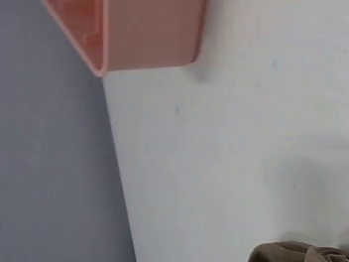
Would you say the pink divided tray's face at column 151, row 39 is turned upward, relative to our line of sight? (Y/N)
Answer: N
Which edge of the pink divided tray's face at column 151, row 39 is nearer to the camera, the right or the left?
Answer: Left
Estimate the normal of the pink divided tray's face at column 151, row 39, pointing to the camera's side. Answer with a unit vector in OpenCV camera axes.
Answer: (0.52, 0.57, -0.64)
